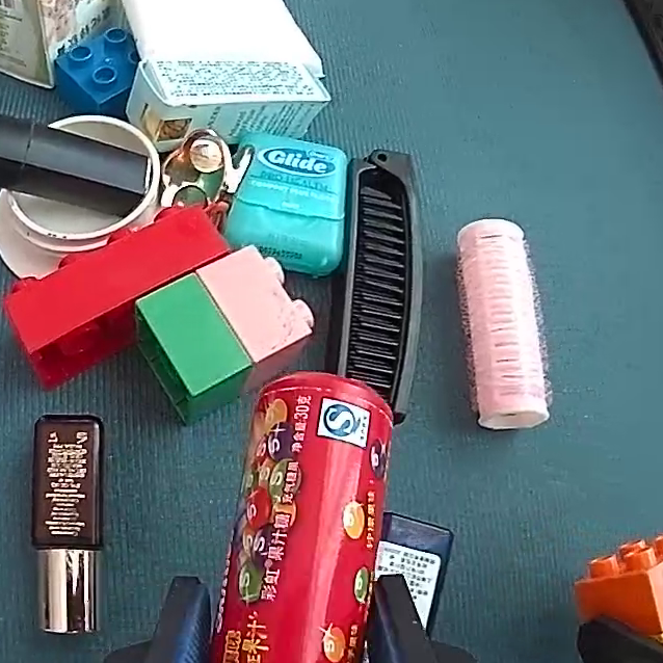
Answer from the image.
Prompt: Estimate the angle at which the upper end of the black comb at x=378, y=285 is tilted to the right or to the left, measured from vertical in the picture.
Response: right by 3°

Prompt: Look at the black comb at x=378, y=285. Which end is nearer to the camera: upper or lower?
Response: lower

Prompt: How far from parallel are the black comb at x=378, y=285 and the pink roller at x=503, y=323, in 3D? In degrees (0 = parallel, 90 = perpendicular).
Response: 8°

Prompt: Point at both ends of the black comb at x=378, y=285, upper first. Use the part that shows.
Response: x=383, y=150 and x=371, y=421

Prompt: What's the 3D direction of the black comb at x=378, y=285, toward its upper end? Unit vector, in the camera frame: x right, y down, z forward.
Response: x=0.08, y=-0.90, z=0.42

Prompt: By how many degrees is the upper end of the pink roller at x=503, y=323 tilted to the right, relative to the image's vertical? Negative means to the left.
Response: -10

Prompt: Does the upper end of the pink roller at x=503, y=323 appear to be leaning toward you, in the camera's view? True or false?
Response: false

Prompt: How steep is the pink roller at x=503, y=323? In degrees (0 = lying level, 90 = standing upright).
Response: 1°

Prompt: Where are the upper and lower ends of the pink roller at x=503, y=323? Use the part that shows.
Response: x=483, y=219 and x=519, y=428

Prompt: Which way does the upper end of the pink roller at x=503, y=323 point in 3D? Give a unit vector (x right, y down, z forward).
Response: x=-0.06, y=-0.91, z=0.40

